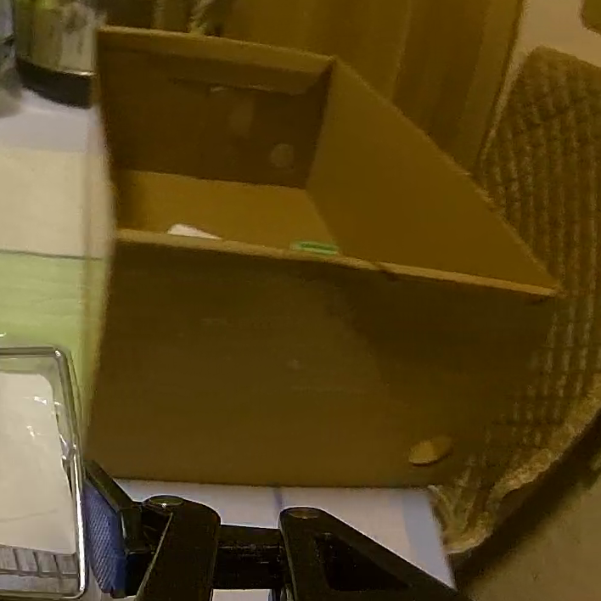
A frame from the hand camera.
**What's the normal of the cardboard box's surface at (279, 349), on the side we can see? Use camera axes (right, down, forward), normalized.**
[0.25, 0.59, -0.76]

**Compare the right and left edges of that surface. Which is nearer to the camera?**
The left edge.

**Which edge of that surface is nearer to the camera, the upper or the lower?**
The upper edge.

